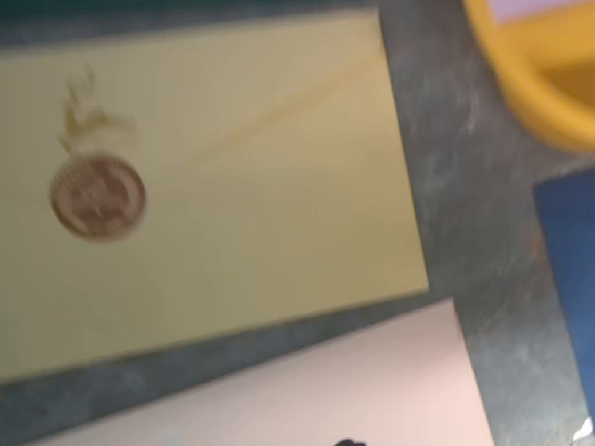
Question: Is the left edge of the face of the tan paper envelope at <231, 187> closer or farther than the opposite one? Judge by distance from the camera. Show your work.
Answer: Normal (right, down, forward): [-0.40, -0.03, -0.92]
Result: Farther

